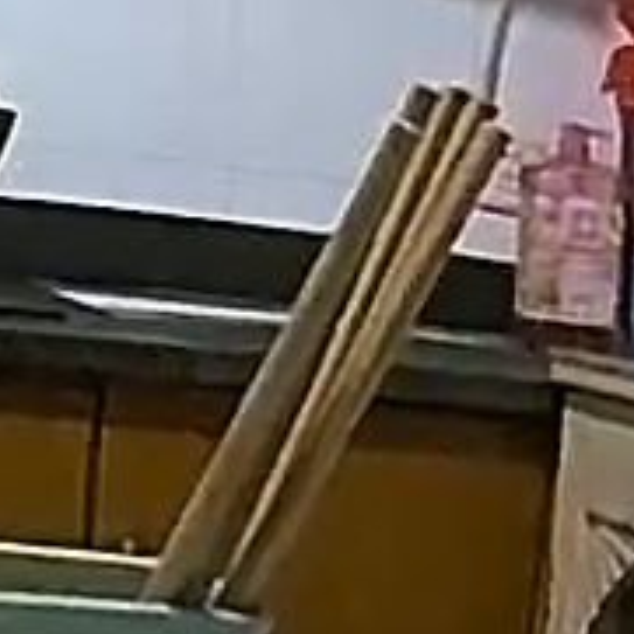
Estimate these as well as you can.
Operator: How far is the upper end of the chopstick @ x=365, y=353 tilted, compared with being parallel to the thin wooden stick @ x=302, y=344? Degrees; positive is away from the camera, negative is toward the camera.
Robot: -4
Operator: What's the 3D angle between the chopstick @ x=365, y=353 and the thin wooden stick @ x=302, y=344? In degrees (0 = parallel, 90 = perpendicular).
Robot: 4°
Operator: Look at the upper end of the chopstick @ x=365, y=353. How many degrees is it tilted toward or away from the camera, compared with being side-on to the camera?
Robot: 1° away
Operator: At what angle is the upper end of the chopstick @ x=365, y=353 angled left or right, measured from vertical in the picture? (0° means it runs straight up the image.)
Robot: 26° right
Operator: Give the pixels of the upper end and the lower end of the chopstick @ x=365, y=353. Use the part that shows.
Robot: x=483, y=99 and x=240, y=607
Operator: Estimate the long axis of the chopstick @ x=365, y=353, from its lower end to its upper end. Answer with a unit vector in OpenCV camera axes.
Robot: [0.45, -0.89, 0.02]
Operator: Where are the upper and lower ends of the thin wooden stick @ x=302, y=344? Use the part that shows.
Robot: x=428, y=83 and x=170, y=604
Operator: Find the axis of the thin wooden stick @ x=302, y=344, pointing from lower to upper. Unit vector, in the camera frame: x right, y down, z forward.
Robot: [0.46, -0.88, 0.08]
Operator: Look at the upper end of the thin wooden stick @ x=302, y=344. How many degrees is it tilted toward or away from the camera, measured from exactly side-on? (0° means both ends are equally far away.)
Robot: 4° away
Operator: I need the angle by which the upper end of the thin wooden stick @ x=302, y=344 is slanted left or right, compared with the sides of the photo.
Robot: 26° right
